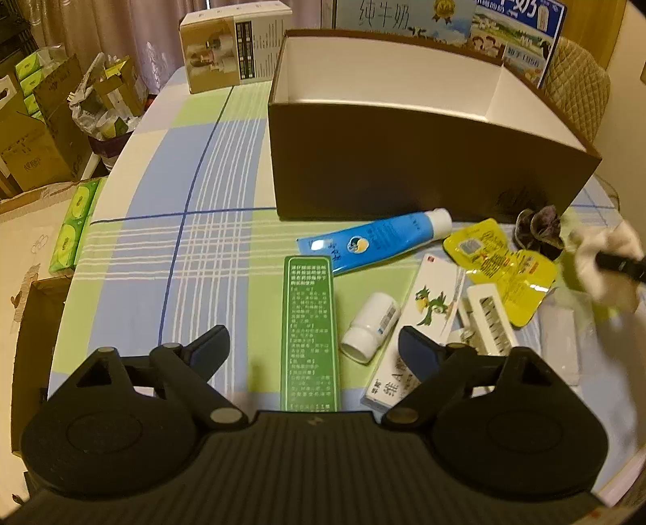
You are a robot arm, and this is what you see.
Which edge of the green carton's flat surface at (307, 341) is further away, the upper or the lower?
upper
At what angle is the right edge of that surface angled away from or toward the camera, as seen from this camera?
1 degree away
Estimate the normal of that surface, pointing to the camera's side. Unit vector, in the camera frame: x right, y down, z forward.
[0.06, -0.56, -0.82]
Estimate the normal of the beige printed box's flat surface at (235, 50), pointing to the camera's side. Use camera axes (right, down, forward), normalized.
[0.27, 0.82, -0.50]
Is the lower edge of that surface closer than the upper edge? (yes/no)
no
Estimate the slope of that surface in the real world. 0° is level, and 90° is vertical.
89 degrees
